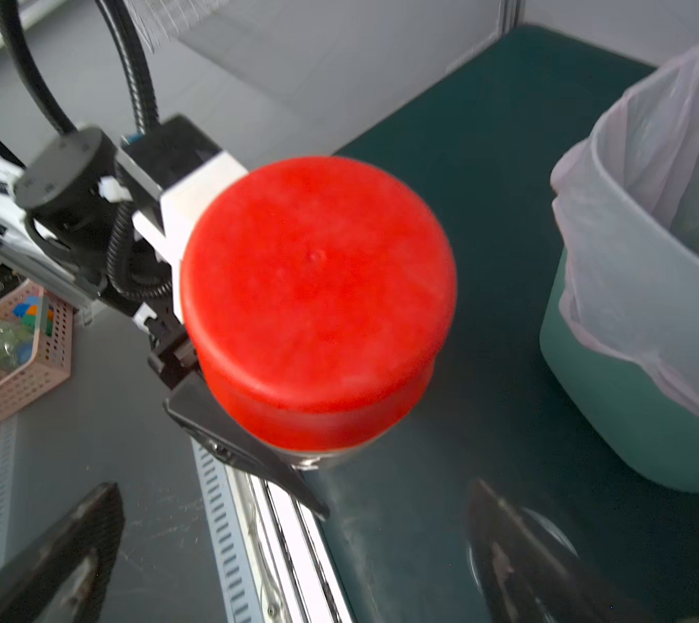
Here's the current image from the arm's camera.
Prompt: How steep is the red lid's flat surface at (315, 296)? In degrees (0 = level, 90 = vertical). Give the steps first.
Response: Normal (right, down, forward): x=0.07, y=-0.39, z=-0.92
Up: x=-0.20, y=-0.49, z=-0.85
Result: 17 degrees

